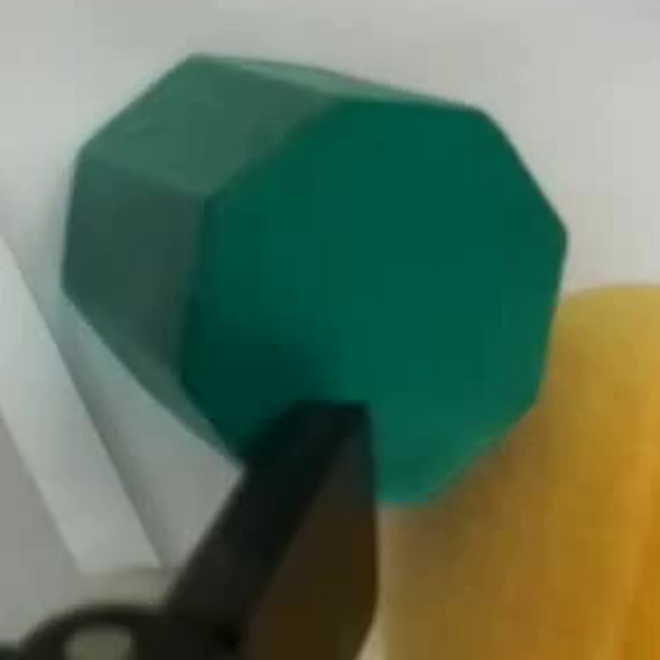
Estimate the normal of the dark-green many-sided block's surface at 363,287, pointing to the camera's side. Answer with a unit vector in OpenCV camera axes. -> (0.41, 0.24, -0.88)
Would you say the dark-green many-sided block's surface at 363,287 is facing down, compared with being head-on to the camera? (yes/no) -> Yes
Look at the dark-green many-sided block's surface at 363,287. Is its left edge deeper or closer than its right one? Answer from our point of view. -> Closer
